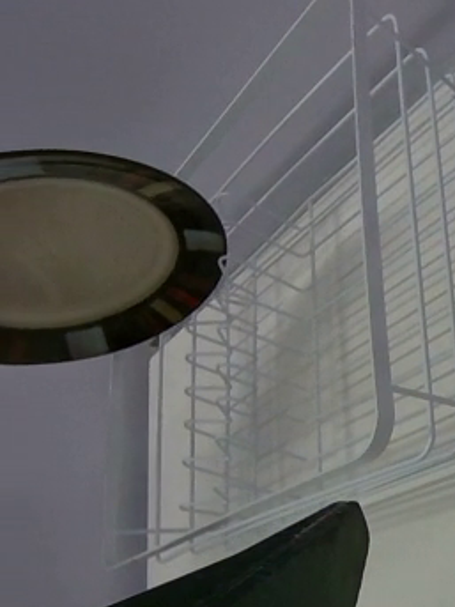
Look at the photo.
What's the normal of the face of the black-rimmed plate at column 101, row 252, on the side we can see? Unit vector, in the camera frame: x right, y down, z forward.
x=0.21, y=0.72, z=-0.66

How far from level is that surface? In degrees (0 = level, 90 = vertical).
84°

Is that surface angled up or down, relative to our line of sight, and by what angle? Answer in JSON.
{"direction": "down", "degrees": 43}

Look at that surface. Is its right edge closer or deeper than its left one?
deeper

